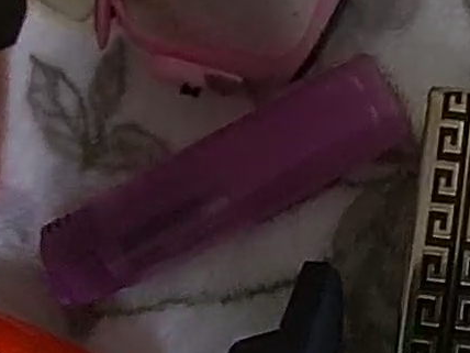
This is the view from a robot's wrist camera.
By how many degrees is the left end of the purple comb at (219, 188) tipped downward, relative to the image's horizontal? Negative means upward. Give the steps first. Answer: Ends: left (46, 282); right (396, 93)
Result: 28
